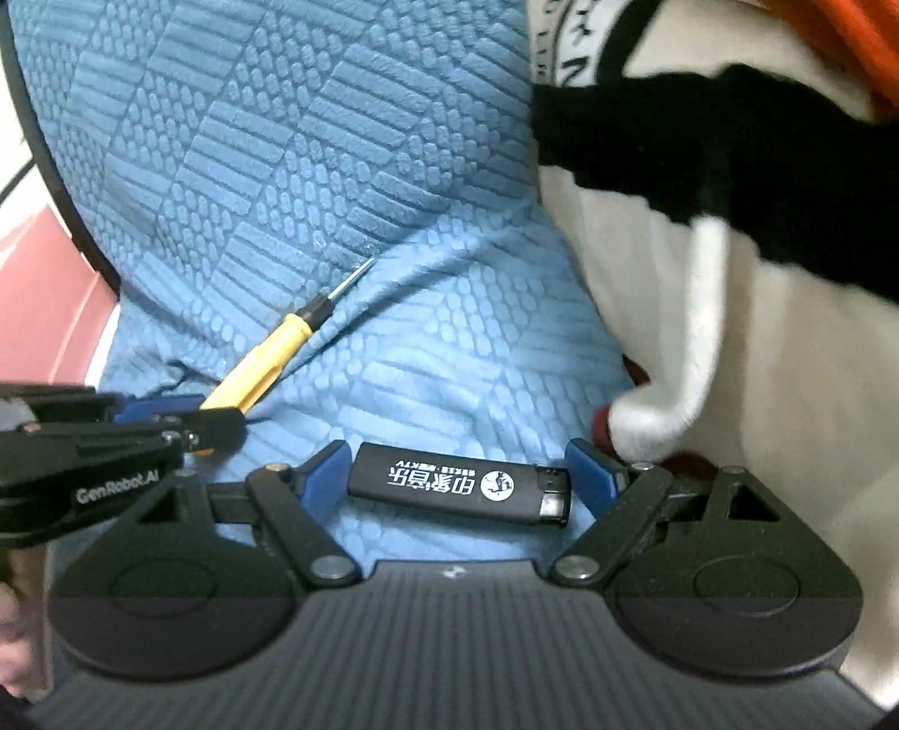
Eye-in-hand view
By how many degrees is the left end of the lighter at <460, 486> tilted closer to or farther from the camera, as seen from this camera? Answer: 6° farther
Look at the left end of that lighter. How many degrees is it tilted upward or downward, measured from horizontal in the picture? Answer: 9° up
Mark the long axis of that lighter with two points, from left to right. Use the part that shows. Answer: <351, 464> and <570, 500>
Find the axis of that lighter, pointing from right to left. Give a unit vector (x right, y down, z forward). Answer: [-0.98, -0.13, 0.16]
